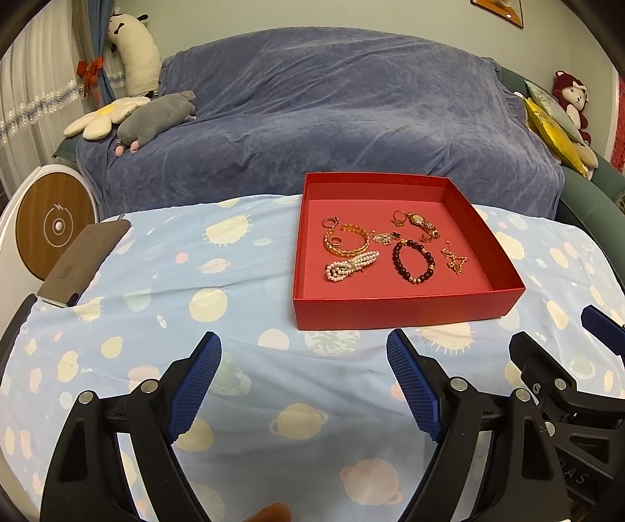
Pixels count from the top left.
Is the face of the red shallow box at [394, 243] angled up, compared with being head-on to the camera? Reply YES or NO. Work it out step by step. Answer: Normal (right, down, forward): (-0.05, -0.71, -0.71)
Result: YES
